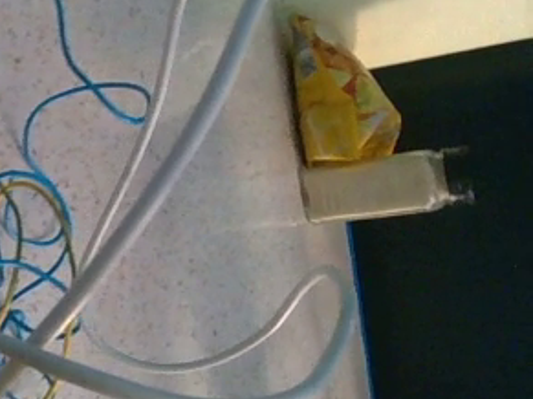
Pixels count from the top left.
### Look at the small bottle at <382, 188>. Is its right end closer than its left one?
yes

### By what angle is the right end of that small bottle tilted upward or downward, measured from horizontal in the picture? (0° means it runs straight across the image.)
upward by 10 degrees

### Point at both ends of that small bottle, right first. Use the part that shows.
<470, 173> and <303, 201>

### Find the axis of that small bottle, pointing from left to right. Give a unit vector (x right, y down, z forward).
(0.94, -0.18, -0.29)

